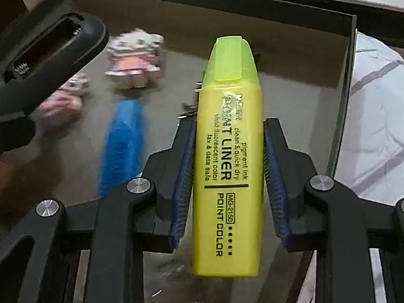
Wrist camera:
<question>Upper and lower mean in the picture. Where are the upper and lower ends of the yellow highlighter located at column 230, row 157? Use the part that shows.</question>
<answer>column 237, row 36 and column 223, row 277</answer>
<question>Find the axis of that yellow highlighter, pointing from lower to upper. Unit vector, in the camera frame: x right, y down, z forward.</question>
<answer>[0.09, -0.95, 0.30]</answer>
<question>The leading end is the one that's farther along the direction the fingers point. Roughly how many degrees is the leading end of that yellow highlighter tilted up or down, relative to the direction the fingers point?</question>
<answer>up by 39°</answer>
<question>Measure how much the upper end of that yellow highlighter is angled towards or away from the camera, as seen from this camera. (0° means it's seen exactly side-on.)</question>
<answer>away from the camera by 20°</answer>
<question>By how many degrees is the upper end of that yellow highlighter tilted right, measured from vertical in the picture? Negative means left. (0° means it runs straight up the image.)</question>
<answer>3</answer>
